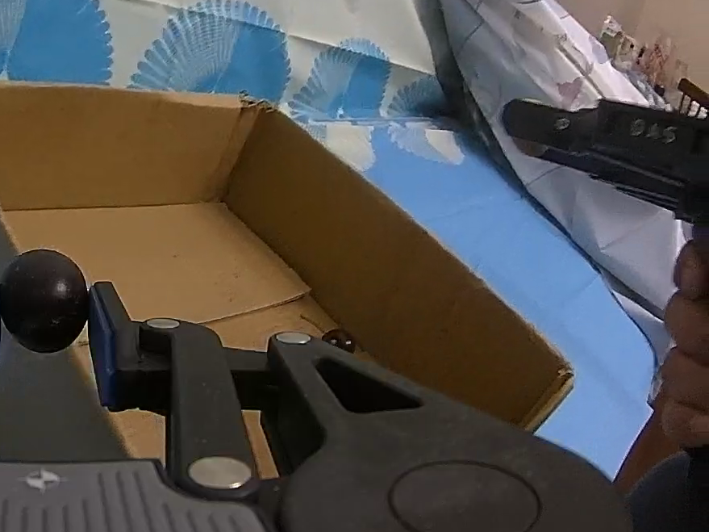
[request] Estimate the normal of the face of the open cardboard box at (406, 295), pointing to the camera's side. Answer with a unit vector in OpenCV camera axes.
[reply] (-0.59, 0.11, -0.80)
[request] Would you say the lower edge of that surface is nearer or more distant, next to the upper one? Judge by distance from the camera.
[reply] More distant.
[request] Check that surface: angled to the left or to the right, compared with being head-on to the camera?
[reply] Left.
